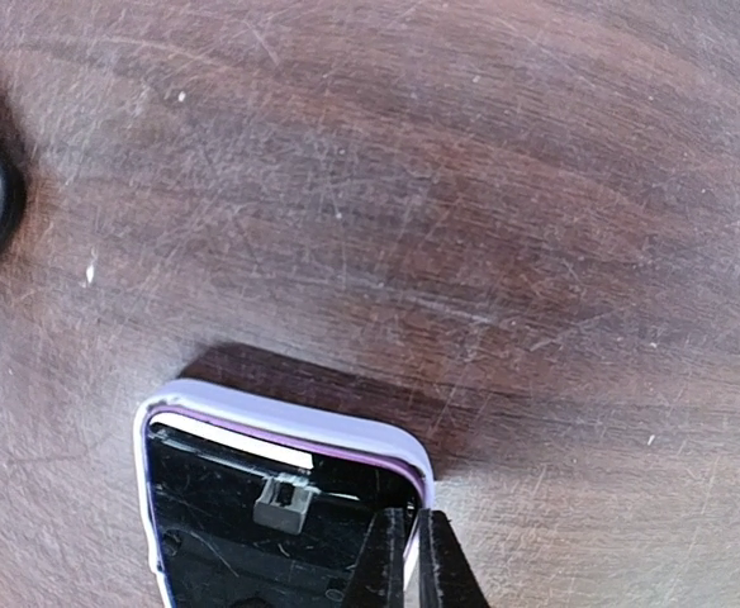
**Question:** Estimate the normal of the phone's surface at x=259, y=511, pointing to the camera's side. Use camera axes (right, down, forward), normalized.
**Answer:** [-0.13, 0.18, -0.98]

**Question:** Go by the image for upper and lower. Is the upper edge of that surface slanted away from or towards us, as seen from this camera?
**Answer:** Towards.

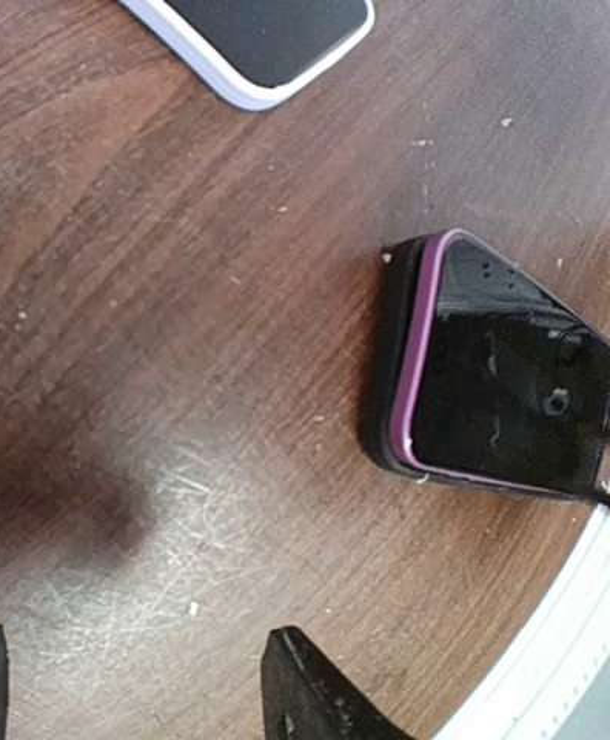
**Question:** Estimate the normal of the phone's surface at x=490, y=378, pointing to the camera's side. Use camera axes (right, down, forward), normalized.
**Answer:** [0.55, 0.03, -0.83]

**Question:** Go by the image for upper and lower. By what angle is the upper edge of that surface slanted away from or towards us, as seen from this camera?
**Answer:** 5 degrees towards.

